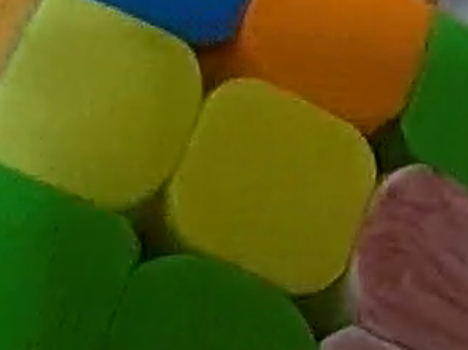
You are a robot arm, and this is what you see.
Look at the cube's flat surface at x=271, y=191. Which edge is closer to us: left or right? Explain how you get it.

Normal (right, down, forward): x=0.30, y=-0.25, z=-0.92
Result: left

